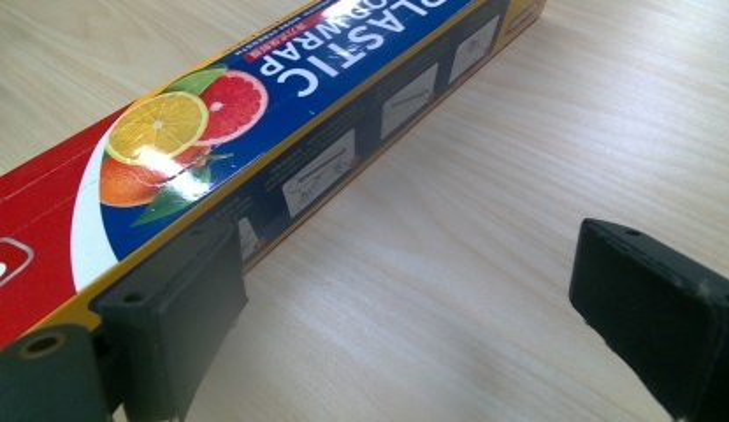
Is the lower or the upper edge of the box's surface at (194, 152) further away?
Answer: the upper edge
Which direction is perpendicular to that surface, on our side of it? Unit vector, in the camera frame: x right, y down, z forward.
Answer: (-0.05, -0.53, -0.84)
